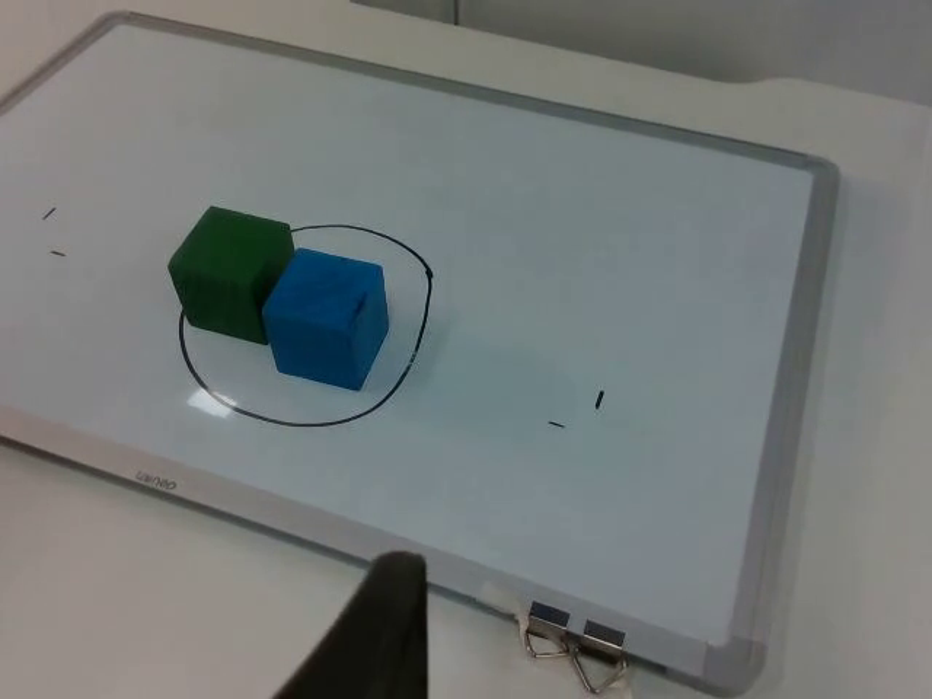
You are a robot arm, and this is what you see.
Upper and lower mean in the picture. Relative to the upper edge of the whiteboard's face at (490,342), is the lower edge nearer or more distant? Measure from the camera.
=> nearer
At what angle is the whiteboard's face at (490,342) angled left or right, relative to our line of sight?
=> right by 3 deg
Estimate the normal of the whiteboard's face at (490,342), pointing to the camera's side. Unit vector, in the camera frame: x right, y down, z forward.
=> [0.02, -0.67, -0.75]
